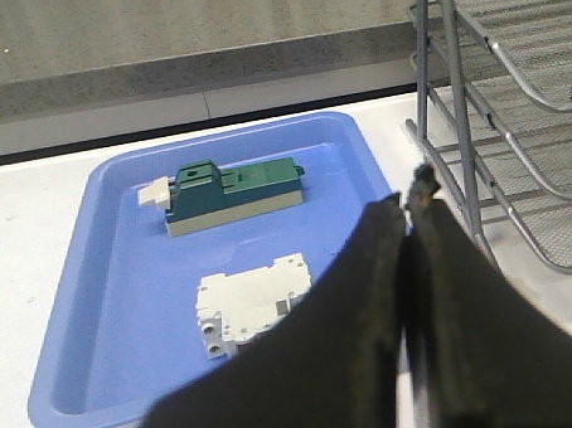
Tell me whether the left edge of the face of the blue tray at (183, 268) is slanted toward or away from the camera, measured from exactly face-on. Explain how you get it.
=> Normal (right, down, forward): x=-0.17, y=-0.79, z=-0.58
Result: Away from the camera
